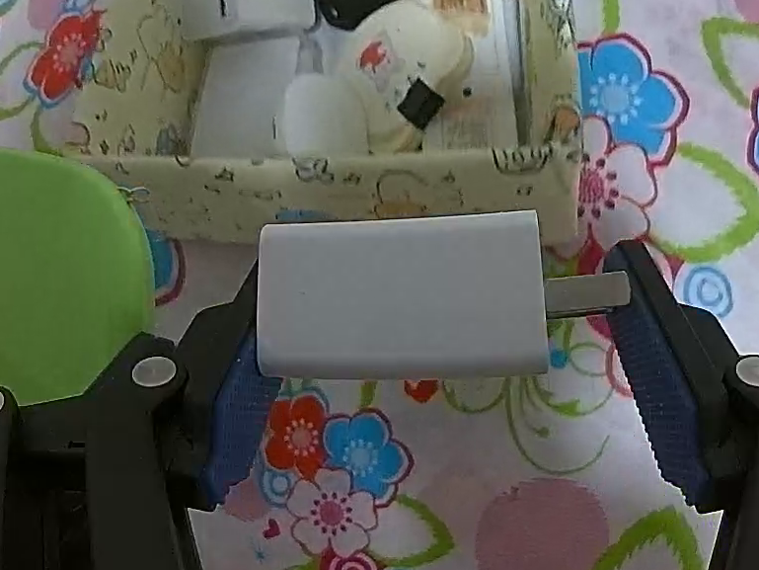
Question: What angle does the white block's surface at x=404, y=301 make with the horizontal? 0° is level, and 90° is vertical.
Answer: 5°

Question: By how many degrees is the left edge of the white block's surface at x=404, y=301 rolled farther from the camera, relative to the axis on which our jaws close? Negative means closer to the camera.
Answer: 3

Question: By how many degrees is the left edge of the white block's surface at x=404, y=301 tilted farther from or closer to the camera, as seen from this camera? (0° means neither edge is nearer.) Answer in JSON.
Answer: {"direction": "farther", "degrees": 8}

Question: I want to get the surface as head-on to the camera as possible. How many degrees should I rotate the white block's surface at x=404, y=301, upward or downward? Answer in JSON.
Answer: {"turn": "down", "degrees": 5}

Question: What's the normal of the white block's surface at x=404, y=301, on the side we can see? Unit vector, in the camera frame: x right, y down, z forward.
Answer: [-0.17, -0.11, -0.98]

